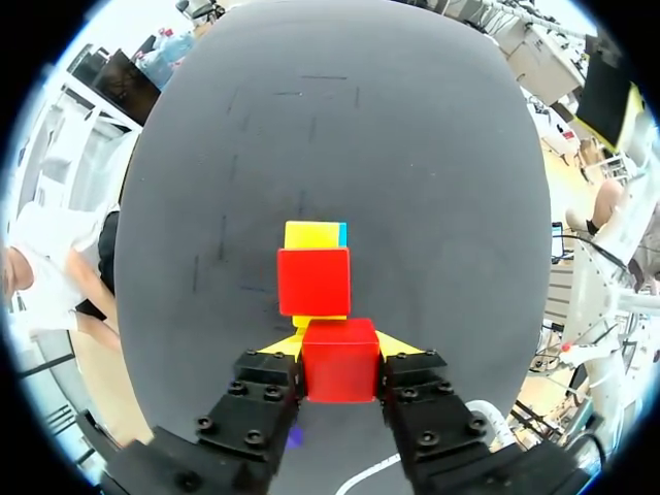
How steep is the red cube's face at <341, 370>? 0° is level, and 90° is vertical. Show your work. Normal (right, down, forward): [-0.07, -0.07, -0.99]
Up: [0.00, -0.04, -1.00]
Result: 4 degrees
